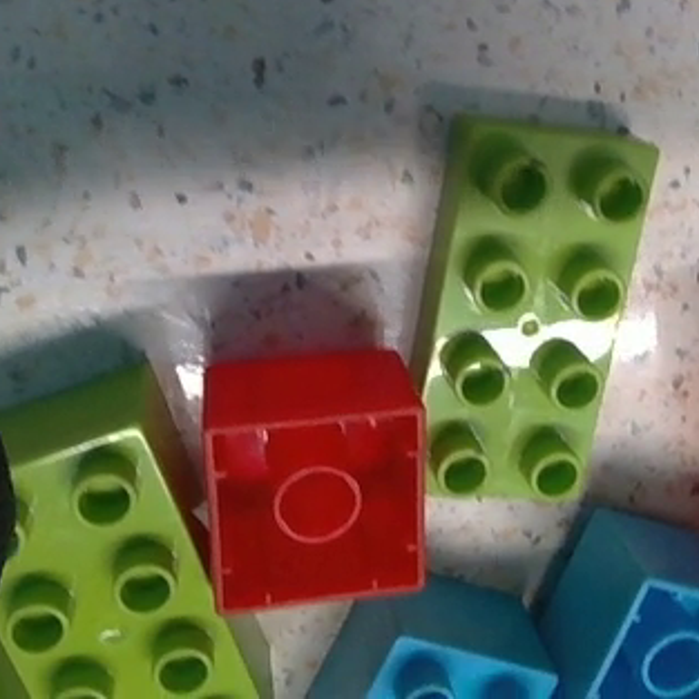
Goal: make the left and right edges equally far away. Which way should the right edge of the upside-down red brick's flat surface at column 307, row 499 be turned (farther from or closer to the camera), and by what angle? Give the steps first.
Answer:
Normal (right, down, forward): [0.14, 0.40, -0.91]
Result: Turn it closer to the camera by 7 degrees
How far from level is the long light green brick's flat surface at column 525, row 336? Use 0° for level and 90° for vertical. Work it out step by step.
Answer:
Normal (right, down, forward): [0.15, 0.43, -0.89]
Up: [0.16, 0.44, -0.88]
Result: 1 degree
